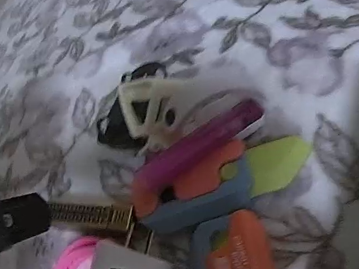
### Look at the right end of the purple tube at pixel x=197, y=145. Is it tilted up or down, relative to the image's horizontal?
Up.

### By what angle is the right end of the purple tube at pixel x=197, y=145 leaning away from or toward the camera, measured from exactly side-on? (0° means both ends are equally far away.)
Away by 7°.

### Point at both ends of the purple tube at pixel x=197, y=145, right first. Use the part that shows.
x=260, y=103 and x=135, y=188

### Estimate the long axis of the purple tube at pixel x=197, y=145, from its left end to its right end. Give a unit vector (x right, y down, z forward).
(0.83, -0.56, 0.09)

